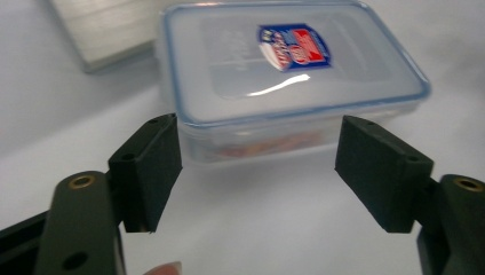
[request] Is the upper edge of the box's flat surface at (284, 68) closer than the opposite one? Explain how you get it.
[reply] Normal (right, down, forward): (0.13, -0.47, -0.87)
Result: Nope
